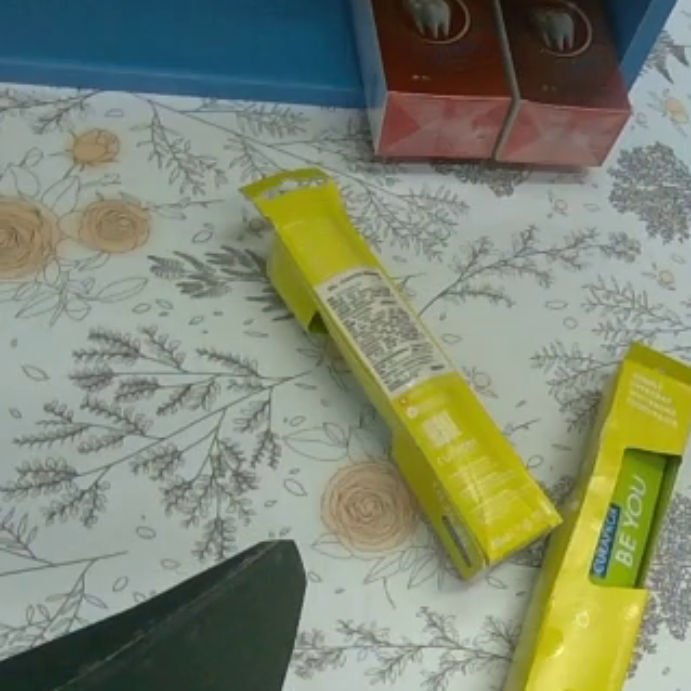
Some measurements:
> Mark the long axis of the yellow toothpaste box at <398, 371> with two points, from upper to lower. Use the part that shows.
<268, 174> and <518, 551>
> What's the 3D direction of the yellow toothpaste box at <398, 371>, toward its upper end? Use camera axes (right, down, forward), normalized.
x=-0.51, y=-0.79, z=0.33
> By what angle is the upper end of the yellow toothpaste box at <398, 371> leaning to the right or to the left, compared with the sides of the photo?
34 degrees left
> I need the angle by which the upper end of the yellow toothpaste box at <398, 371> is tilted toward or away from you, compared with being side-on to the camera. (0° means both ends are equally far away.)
17 degrees away
